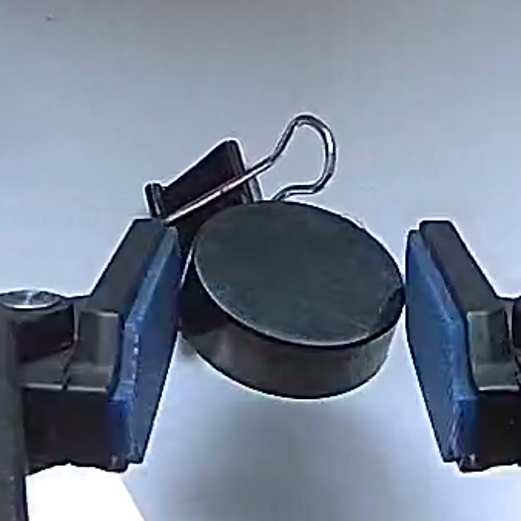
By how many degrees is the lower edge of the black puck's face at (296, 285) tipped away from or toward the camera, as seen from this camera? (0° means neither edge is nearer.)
Toward by 45 degrees.
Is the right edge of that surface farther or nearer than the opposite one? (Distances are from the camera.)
Farther.
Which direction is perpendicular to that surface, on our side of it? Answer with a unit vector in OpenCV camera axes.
(0.15, -0.71, -0.69)
